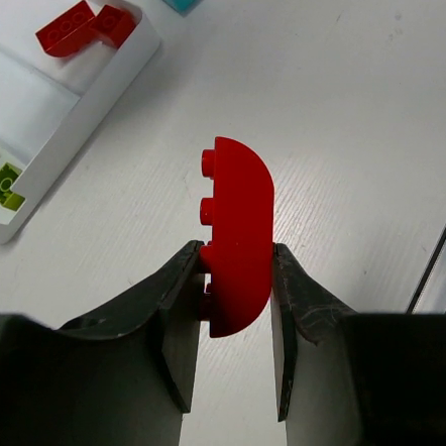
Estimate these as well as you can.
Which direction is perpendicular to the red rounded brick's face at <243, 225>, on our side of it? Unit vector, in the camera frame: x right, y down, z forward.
(0.00, 0.06, -1.00)
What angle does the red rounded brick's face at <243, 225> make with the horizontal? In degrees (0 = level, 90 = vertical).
24 degrees
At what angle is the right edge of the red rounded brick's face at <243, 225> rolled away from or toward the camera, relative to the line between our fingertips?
away from the camera by 5 degrees
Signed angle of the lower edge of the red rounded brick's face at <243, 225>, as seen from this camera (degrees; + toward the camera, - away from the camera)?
-4
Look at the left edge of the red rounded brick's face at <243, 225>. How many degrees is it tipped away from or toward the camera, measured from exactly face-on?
toward the camera by 3 degrees
